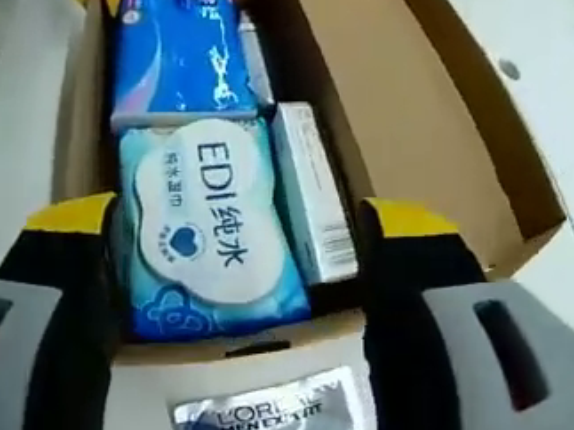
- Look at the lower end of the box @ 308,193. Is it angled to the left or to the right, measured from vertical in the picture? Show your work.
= Ends: lower 328,284; upper 287,101
Result: To the right.
